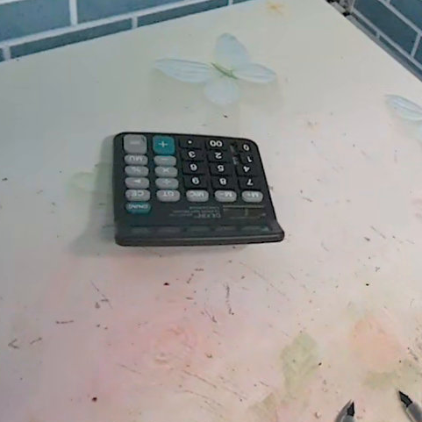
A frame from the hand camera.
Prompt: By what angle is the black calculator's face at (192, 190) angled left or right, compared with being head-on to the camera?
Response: 6 degrees right

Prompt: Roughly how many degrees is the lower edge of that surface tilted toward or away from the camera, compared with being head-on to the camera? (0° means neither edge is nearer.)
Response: 49 degrees toward

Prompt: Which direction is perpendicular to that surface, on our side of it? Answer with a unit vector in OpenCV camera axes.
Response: [0.08, -0.74, -0.67]

